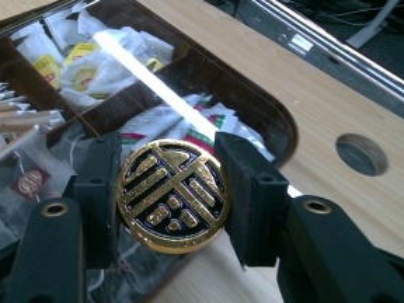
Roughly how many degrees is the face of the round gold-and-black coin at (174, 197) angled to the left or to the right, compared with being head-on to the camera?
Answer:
To the right by 3°.
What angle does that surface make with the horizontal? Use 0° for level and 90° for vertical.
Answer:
7°.
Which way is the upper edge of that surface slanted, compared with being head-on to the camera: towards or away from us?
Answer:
Away from us.
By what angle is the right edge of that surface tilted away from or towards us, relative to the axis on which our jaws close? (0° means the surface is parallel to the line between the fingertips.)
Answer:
Towards us by 2°.
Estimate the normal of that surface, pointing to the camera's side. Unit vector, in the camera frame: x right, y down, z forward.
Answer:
(0.12, -0.54, -0.83)
